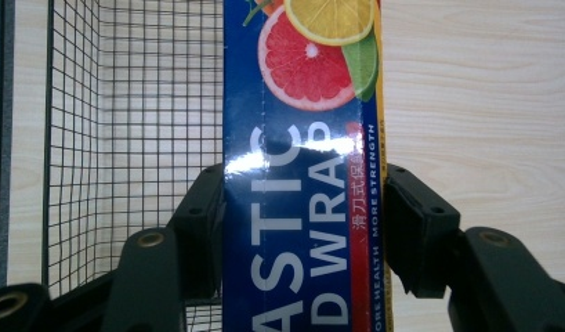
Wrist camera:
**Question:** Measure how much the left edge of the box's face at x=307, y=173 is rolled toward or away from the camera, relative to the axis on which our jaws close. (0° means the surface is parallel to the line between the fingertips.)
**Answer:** 0°

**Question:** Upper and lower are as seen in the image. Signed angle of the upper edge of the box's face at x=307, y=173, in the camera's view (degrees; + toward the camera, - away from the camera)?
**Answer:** -5

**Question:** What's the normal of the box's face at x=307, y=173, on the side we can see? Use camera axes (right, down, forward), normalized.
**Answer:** x=0.03, y=-0.11, z=-0.99

